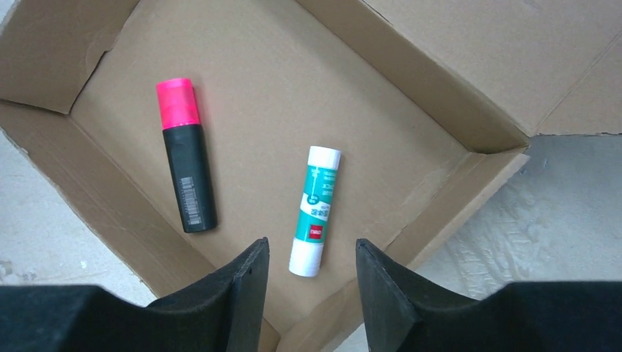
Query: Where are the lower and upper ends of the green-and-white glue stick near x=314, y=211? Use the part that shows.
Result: x=301, y=275 and x=326, y=148
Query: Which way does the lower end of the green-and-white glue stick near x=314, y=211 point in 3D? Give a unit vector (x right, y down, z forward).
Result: x=-0.19, y=0.98, z=0.04
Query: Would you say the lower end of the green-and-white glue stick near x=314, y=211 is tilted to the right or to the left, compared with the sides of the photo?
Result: To the left
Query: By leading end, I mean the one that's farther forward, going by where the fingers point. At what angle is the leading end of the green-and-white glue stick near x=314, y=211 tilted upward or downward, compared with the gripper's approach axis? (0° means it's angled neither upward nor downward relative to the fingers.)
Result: 46 deg upward
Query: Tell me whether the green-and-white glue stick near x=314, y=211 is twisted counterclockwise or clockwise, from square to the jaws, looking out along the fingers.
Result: Clockwise
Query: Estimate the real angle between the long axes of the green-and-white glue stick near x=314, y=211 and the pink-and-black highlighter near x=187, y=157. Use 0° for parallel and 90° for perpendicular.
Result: 21 deg
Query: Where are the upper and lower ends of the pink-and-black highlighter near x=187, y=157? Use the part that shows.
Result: x=171, y=78 and x=203, y=231
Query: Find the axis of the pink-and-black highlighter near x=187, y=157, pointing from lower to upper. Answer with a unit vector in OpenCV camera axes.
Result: x=-0.18, y=-0.98, z=-0.04
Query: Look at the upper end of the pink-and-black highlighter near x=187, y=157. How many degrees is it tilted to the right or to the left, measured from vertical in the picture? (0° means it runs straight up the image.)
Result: 12 deg to the left
